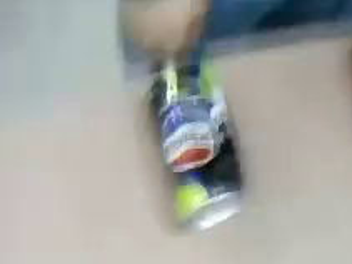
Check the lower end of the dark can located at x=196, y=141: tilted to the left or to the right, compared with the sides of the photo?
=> right
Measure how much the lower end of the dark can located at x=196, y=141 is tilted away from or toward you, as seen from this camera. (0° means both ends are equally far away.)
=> 22° toward
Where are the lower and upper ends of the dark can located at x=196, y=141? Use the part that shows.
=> x=216, y=224 and x=180, y=58
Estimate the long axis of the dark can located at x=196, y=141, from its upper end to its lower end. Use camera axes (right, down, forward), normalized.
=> (0.23, 0.89, -0.39)
